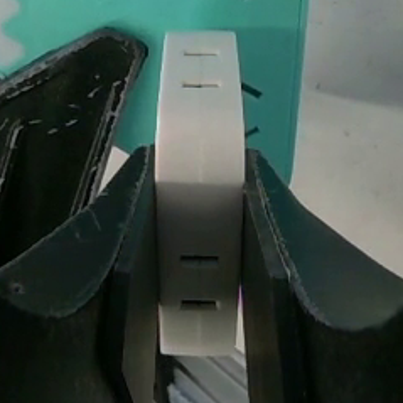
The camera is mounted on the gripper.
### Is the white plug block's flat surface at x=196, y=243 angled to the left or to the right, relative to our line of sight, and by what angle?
Left by 2 degrees

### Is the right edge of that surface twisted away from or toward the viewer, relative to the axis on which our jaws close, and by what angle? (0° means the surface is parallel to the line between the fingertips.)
0 degrees

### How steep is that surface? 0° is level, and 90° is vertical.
54 degrees

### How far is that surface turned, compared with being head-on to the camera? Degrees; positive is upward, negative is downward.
-35

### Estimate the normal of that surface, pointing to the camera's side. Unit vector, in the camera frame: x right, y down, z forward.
[-0.02, 0.52, -0.85]

